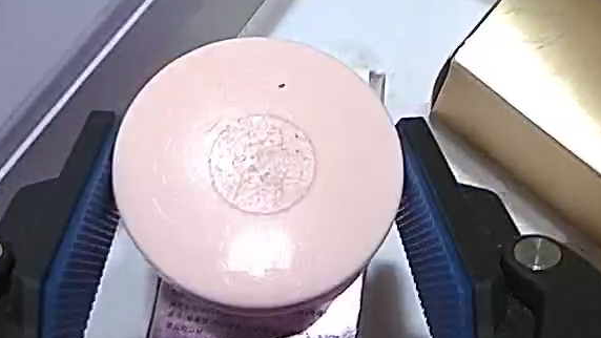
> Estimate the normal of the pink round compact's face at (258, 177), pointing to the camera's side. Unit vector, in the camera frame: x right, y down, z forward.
(0.09, -0.31, -0.95)
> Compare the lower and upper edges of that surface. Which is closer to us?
the lower edge
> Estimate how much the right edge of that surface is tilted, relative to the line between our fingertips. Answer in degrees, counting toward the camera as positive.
0
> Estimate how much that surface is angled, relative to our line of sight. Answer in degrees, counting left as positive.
-2
